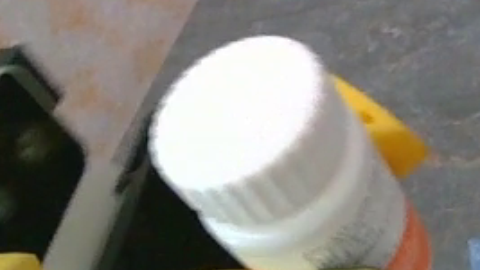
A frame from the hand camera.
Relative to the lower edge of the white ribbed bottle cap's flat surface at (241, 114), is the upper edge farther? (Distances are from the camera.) yes
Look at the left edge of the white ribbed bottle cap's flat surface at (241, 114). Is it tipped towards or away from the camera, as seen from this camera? away from the camera
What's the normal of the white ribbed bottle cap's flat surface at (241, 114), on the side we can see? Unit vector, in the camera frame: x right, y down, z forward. (-0.43, -0.51, -0.75)
